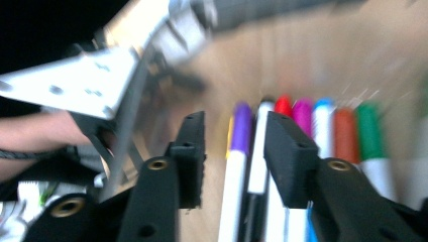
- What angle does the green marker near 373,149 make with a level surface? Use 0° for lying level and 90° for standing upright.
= 1°
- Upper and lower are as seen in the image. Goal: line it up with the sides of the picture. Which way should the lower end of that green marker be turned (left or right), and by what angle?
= Turn it 12° left
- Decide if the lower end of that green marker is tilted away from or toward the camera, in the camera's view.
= Toward the camera
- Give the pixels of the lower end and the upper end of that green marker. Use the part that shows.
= 384,199 and 363,102
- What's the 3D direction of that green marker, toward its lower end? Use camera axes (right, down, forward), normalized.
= [-0.04, 0.94, -0.34]
